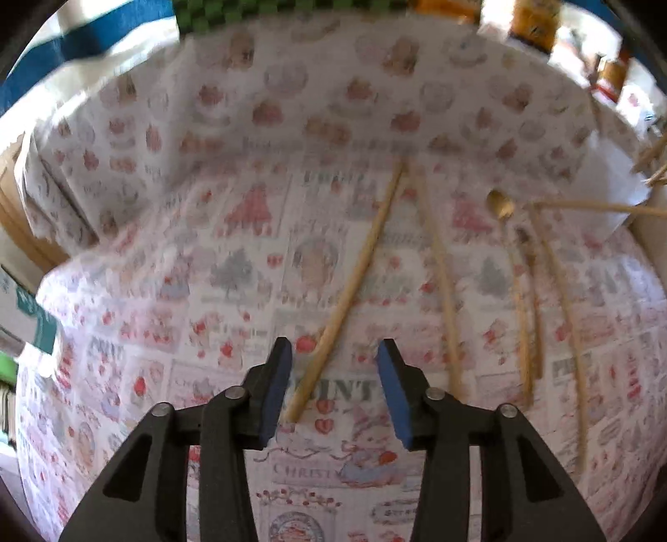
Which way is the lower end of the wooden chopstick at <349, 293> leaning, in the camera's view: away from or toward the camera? Toward
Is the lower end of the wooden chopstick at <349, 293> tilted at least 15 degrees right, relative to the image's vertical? No
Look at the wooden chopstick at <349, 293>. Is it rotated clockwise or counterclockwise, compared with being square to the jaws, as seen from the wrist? Clockwise
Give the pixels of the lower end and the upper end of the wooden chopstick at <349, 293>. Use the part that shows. <290, 423> and <403, 161>
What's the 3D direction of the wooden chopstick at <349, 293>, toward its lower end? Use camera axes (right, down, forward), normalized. x=-0.38, y=0.78, z=-0.50
